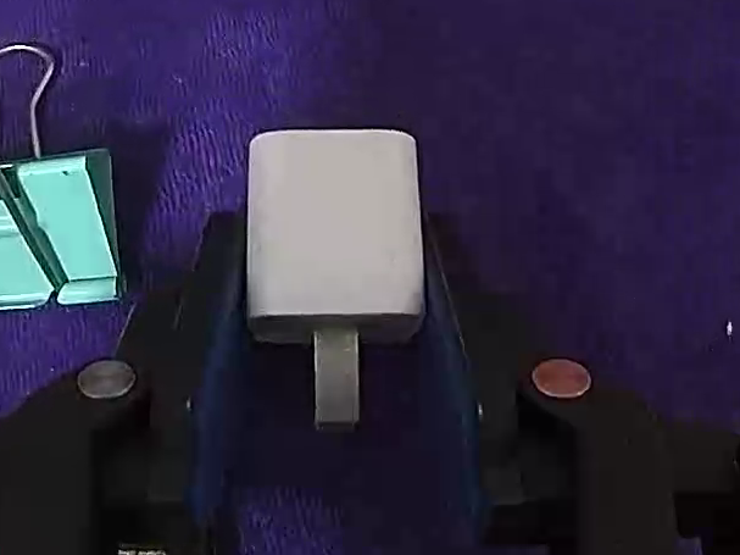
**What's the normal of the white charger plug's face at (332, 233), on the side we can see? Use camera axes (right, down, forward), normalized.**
[0.03, -0.17, -0.98]

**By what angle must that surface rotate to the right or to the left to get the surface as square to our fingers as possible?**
Turn it to the right by 3 degrees.

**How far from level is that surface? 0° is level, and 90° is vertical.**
4 degrees.

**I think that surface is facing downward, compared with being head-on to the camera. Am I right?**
No.

